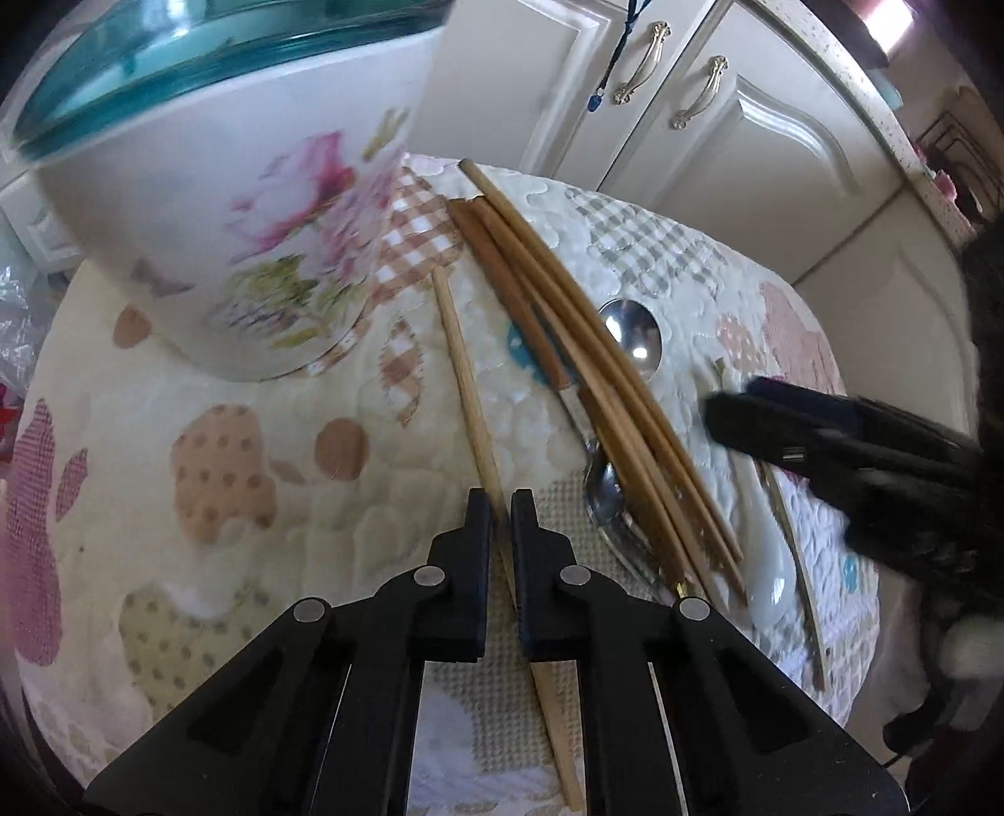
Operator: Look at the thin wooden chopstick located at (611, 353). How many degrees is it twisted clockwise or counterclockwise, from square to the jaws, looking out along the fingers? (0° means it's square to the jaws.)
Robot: CCW by 34 degrees
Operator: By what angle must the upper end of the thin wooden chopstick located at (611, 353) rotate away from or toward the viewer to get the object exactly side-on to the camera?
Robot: turn it toward the viewer by 8 degrees
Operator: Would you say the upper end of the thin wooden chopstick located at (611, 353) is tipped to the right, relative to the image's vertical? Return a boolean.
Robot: false
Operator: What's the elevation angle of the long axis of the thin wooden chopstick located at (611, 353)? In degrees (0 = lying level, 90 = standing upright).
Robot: 3 degrees
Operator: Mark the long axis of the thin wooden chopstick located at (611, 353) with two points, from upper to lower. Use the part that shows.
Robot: (461, 161) and (731, 565)
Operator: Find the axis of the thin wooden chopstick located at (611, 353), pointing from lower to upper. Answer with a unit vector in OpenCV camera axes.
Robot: (-0.52, -0.84, 0.13)
